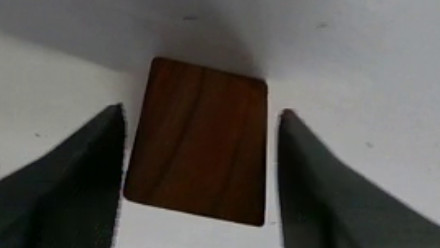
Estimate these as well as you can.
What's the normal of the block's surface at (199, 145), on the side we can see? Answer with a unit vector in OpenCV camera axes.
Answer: (0.21, -0.60, -0.78)
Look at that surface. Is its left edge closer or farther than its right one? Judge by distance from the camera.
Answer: closer
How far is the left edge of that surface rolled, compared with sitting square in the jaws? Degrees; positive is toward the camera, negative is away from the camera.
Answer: 12
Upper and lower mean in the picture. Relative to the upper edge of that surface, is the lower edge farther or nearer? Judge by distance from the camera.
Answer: nearer
